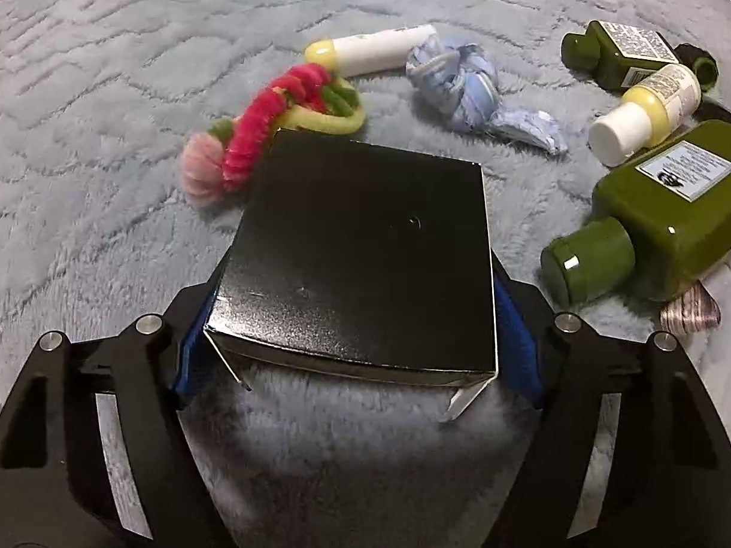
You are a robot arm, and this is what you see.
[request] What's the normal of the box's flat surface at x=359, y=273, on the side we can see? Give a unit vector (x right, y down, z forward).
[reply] (0.04, -0.38, -0.92)
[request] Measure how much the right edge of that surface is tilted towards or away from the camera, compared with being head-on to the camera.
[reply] away by 2 deg
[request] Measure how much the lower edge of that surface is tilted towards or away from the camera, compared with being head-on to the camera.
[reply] towards by 22 deg
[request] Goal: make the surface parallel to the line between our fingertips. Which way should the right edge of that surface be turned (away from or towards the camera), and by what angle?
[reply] turn it towards the camera by 1 deg
